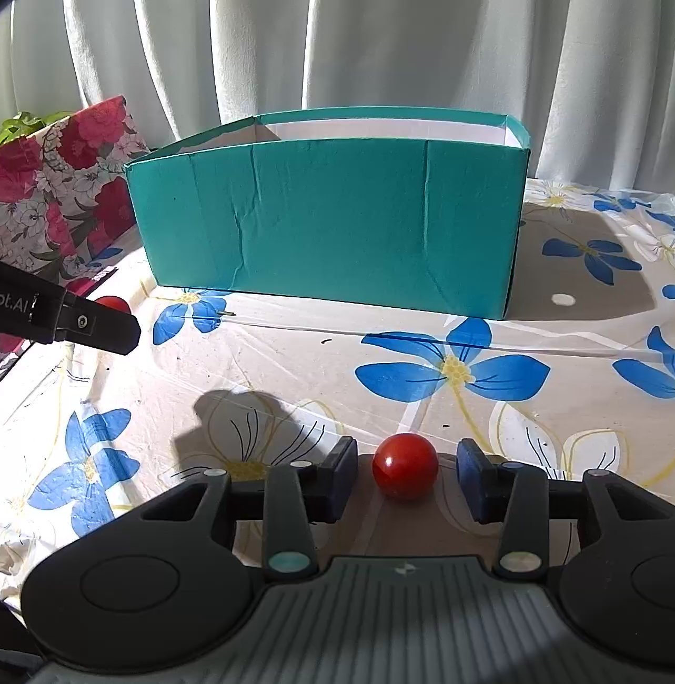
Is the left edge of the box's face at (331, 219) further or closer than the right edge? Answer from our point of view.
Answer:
Further
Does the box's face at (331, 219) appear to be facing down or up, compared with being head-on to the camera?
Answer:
Down
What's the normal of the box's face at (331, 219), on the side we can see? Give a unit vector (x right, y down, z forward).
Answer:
x=-0.31, y=0.63, z=-0.71
